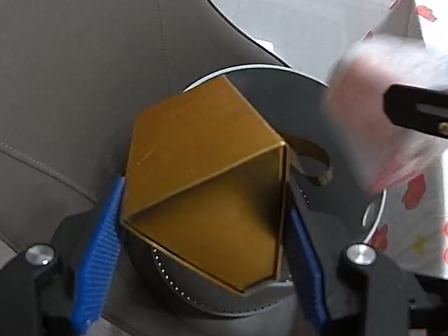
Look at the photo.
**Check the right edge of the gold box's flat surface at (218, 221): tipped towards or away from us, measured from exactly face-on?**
away

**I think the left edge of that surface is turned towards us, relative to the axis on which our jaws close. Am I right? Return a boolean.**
true

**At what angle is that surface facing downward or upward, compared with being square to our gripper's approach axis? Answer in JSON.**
{"direction": "up", "degrees": 2}

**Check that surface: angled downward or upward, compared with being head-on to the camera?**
down

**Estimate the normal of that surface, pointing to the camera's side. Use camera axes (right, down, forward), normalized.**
x=0.24, y=0.42, z=-0.88

